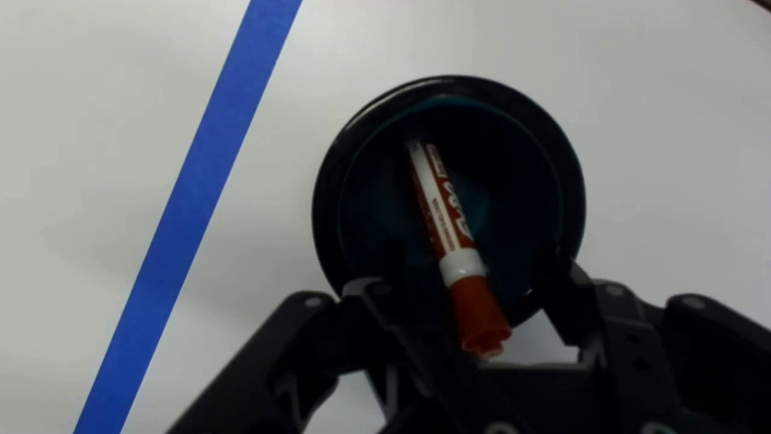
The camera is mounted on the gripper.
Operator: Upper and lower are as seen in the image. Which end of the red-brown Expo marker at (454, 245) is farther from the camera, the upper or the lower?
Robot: Upper
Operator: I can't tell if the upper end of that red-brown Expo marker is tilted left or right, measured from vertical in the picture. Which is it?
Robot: Left
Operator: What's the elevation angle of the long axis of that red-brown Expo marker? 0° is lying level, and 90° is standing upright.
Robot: 46 deg
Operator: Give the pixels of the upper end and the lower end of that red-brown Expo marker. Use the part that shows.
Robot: (419, 139) and (490, 357)
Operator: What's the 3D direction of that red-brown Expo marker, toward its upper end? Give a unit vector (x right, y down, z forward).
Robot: (-0.18, -0.79, 0.59)
